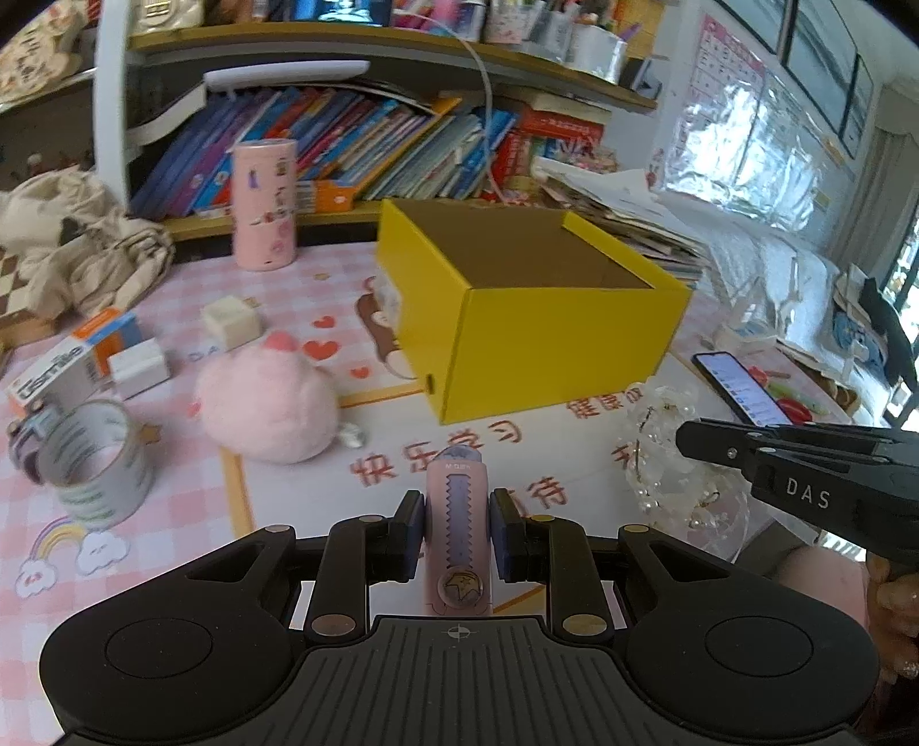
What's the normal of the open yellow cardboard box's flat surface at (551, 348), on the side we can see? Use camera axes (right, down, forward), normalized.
x=0.39, y=0.62, z=-0.69
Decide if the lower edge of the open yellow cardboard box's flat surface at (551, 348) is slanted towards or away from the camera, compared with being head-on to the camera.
Away from the camera.
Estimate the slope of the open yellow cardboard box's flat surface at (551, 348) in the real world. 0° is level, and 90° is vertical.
90°.
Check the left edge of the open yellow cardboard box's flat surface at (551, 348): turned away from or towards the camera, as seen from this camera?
Towards the camera.
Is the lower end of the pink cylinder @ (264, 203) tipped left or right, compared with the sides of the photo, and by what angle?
Left by 1°.
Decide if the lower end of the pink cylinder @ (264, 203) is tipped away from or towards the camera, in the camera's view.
Away from the camera.
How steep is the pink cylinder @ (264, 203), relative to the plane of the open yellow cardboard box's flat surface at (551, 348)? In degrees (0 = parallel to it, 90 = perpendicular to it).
2°.
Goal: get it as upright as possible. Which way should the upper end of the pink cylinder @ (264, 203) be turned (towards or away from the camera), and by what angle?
Turn it towards the camera by 2°.
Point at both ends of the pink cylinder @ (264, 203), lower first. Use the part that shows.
(264, 271) and (268, 136)
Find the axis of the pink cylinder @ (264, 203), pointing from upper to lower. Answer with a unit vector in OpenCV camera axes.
x=-0.18, y=0.81, z=0.56
